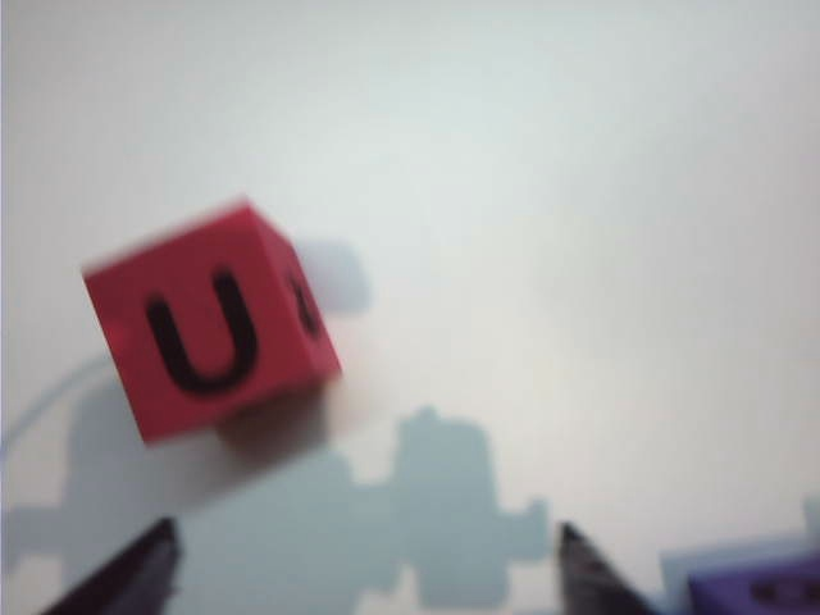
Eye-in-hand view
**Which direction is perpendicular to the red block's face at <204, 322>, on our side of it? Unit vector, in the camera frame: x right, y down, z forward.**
[-0.05, -0.04, -1.00]

